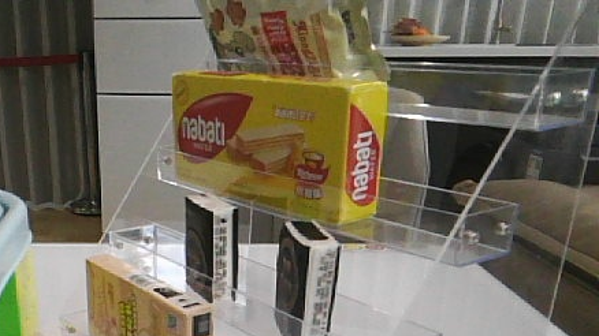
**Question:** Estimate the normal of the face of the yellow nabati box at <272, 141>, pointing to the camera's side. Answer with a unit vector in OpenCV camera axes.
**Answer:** [-0.71, 0.14, -0.69]

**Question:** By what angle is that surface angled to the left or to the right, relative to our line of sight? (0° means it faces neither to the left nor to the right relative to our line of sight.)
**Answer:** 48 deg to the left

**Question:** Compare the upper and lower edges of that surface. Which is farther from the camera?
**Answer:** the lower edge

